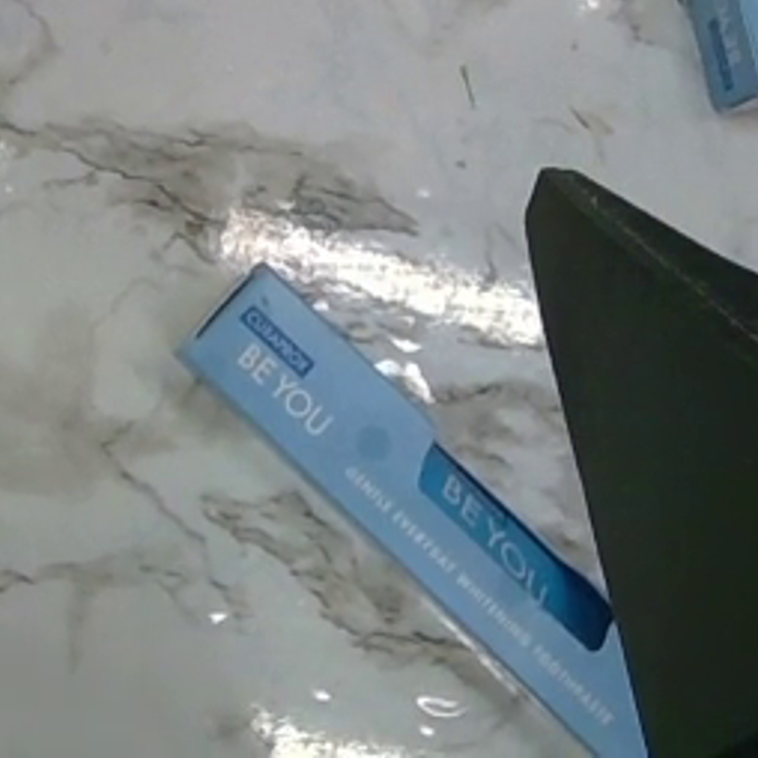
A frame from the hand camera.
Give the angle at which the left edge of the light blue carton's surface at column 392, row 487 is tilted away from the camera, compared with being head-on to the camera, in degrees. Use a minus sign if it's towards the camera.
-12

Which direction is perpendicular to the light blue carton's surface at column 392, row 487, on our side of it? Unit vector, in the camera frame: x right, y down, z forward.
[0.19, 0.02, -0.98]

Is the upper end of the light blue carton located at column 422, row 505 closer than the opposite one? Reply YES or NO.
YES

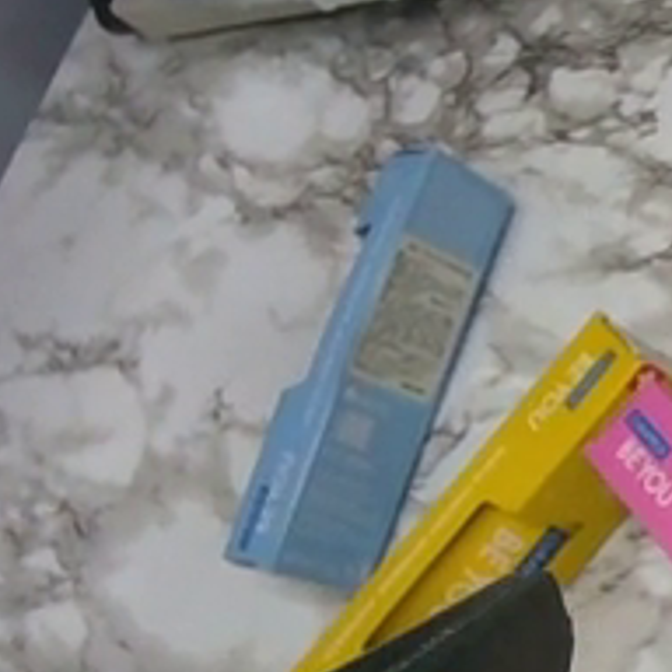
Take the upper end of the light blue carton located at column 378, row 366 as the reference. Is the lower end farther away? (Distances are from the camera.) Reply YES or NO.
NO

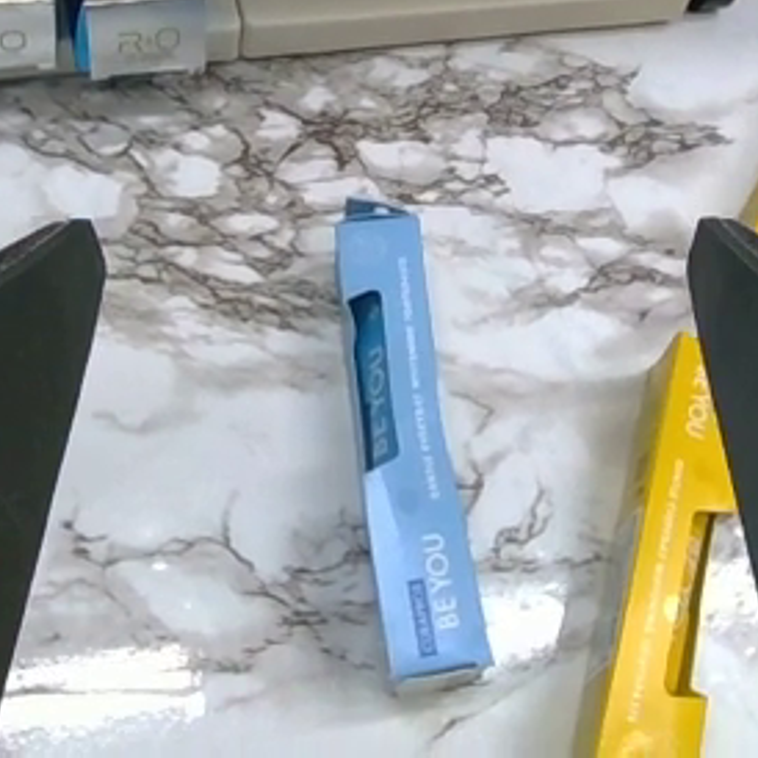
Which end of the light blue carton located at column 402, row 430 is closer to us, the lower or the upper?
Lower

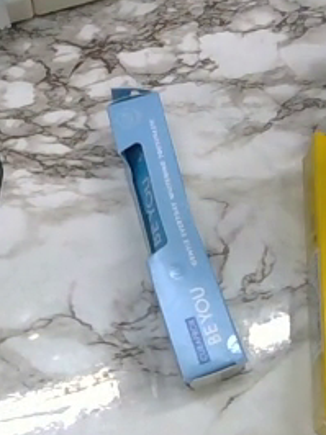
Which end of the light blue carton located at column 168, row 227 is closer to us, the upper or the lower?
Lower

